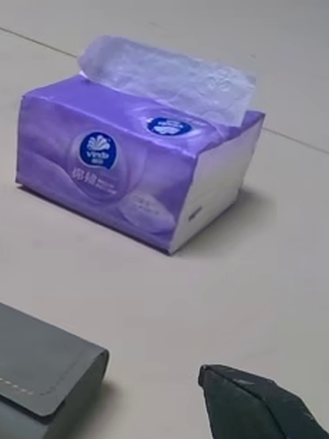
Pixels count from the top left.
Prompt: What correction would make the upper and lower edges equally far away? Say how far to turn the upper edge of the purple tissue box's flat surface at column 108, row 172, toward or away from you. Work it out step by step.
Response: Normal (right, down, forward): x=-0.45, y=0.27, z=-0.85
Result: turn it away from me by 15°

